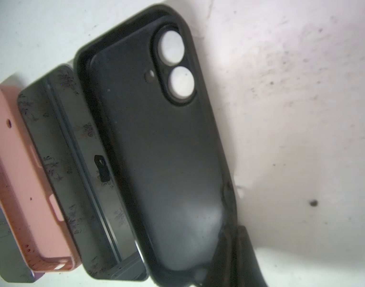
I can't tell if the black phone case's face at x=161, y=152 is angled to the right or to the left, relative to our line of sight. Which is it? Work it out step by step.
Normal (right, down, forward): (-0.50, 0.19, -0.85)
Result: to the left
